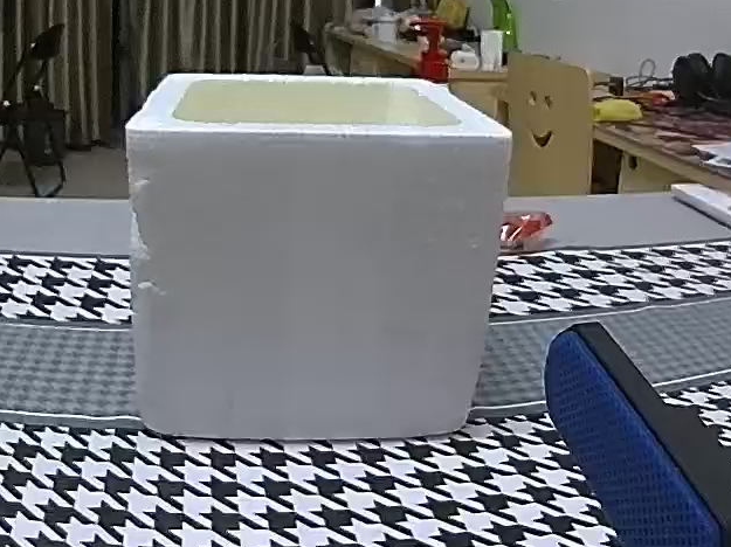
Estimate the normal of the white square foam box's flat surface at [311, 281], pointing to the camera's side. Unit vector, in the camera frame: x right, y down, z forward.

(0.15, 0.40, -0.91)

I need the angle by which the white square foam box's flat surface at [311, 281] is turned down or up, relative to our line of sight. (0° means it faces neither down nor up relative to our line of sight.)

down by 24 deg

